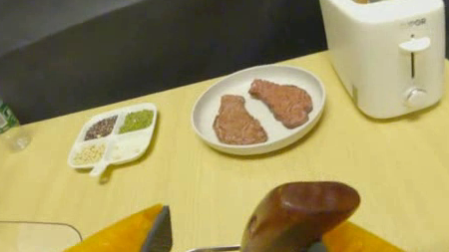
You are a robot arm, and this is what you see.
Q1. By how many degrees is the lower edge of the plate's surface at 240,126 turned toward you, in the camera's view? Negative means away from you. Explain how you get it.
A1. Normal (right, down, forward): [-0.32, -0.69, -0.66]
Result: 46

